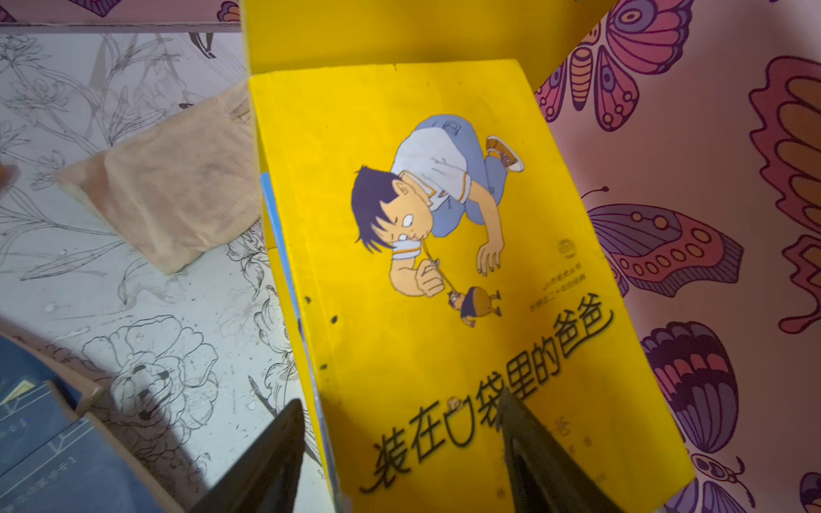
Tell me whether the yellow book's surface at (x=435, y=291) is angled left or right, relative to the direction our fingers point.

Right.

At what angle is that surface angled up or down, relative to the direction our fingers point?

Up by 42 deg.

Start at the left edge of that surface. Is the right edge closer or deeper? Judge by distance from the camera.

Deeper.

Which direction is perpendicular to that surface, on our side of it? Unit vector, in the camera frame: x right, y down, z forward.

x=0.27, y=-0.23, z=-0.93

